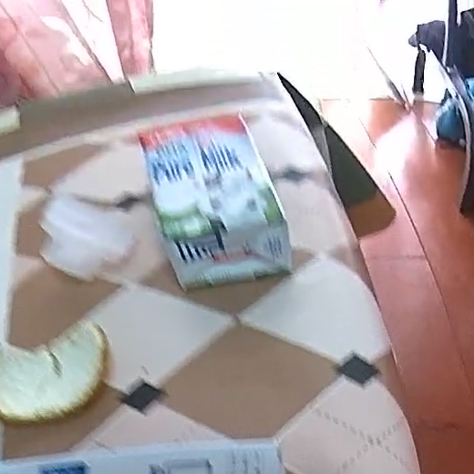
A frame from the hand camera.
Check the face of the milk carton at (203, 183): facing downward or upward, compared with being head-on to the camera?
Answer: Up
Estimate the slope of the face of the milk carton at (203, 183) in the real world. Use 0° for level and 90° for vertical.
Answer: 1 deg
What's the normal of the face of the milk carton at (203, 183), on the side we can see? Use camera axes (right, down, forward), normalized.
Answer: [-0.13, -0.70, -0.70]
